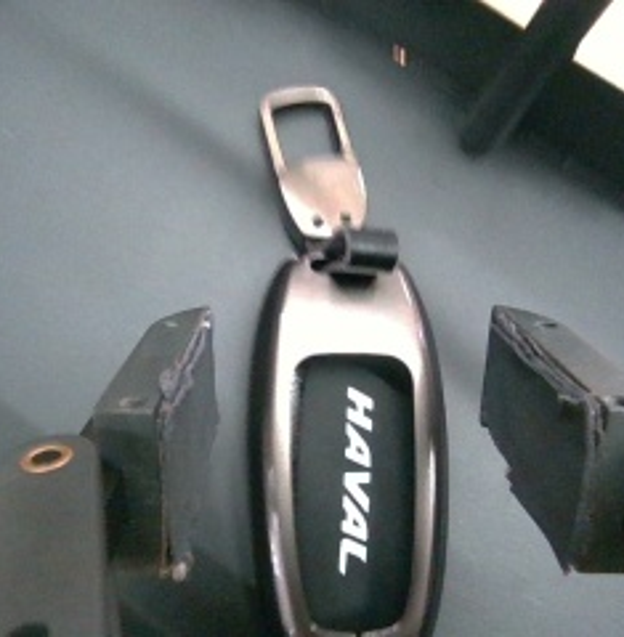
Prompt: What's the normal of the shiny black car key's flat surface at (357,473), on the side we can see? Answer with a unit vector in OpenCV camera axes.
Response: [0.07, -0.28, -0.96]

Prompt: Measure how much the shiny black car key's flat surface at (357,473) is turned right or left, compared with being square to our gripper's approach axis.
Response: Right by 3°

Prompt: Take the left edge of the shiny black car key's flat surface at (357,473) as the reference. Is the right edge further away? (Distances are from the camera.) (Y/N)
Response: Y

